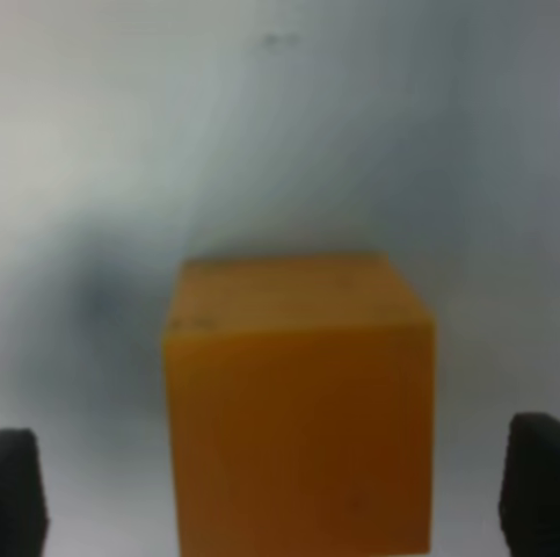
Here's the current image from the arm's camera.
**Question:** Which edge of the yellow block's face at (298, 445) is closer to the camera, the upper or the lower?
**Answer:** The upper edge.

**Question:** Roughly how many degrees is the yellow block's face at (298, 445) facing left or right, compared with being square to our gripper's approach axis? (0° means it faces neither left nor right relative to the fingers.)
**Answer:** Right by 1 degree.

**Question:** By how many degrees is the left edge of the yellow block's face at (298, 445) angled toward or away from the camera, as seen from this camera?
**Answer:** Toward the camera by 8 degrees.

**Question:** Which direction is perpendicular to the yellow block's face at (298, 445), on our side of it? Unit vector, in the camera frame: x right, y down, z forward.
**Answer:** [0.10, 0.27, -0.96]

